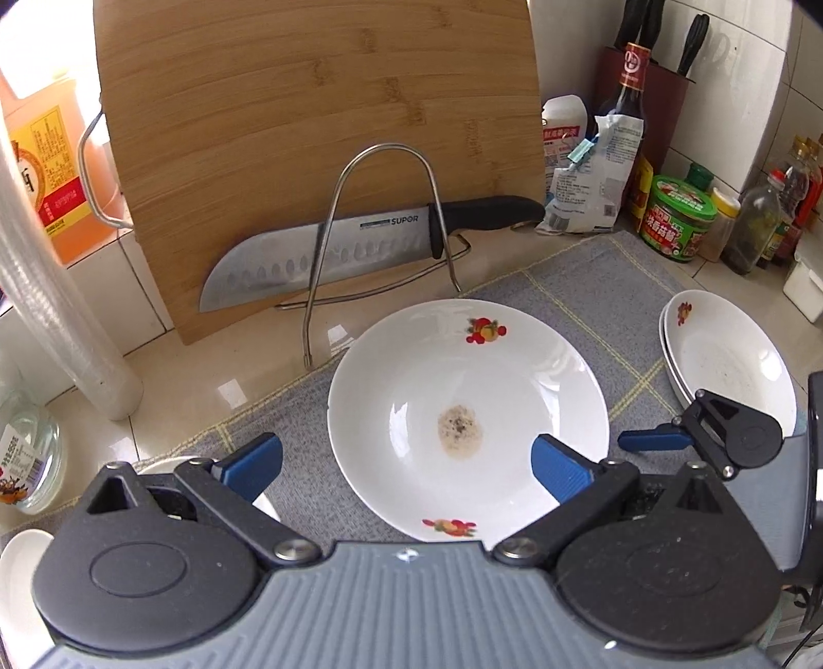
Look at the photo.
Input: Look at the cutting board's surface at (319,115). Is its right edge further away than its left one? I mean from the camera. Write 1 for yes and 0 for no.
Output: 1
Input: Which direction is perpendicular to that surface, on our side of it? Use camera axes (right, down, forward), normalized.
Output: [0.55, 0.39, -0.74]
